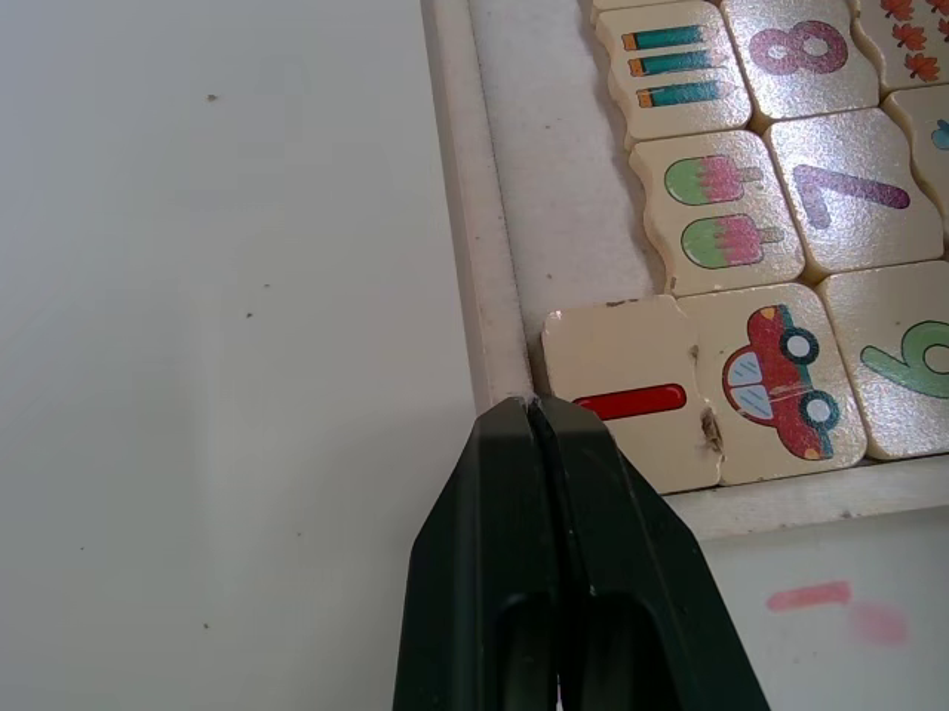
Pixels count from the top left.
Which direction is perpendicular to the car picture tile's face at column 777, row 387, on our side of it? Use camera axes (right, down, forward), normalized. (-0.04, -0.29, -0.96)
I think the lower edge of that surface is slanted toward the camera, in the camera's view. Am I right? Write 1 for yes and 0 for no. 1
